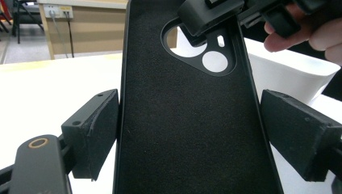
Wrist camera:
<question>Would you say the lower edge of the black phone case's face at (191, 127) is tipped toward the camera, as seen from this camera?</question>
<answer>yes</answer>
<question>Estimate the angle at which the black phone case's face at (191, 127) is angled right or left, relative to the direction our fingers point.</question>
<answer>right by 1 degree</answer>
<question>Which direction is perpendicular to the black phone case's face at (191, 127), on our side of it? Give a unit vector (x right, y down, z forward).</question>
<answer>x=0.01, y=-0.44, z=-0.90</answer>
